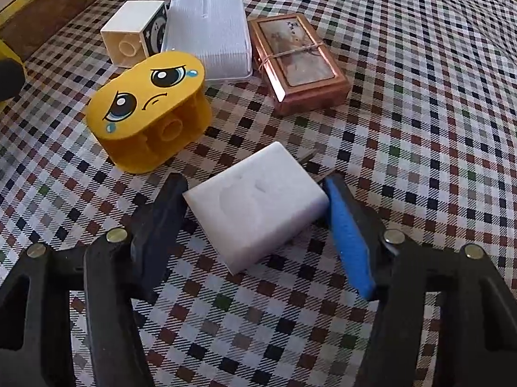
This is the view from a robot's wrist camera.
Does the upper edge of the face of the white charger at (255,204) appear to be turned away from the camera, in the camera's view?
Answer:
Yes
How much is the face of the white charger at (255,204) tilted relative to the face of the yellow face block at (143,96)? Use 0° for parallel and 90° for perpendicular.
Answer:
1 degree
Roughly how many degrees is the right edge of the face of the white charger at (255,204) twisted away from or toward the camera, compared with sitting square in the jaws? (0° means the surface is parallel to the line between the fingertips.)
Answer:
0 degrees
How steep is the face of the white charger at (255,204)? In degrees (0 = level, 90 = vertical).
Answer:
1 degree
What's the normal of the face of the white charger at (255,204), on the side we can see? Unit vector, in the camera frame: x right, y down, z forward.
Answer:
[0.02, -0.39, -0.92]
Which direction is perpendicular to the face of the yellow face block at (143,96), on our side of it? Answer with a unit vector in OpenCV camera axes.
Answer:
[0.02, -0.37, -0.93]
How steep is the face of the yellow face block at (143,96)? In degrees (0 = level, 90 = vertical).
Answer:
0 degrees
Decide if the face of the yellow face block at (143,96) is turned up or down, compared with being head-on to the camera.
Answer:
Up
